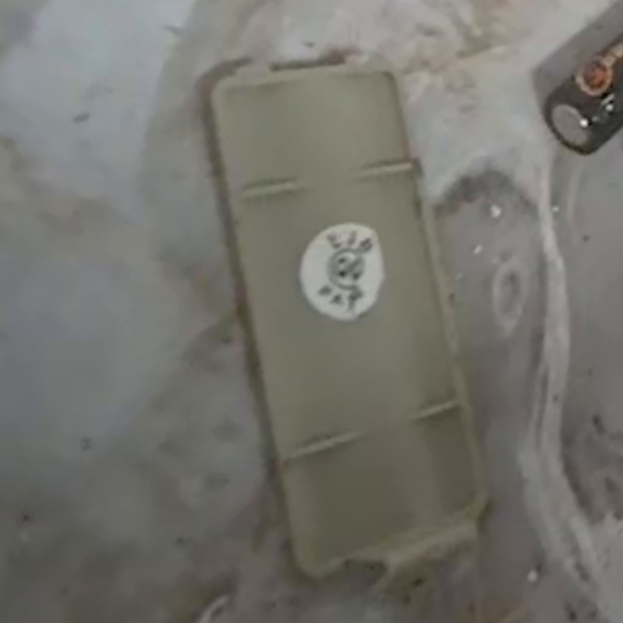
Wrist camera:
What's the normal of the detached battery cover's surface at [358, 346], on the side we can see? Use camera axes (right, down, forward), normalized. [0.39, -0.11, -0.92]
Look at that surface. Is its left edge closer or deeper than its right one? Closer
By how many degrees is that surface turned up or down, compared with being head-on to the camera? Up by 6 degrees
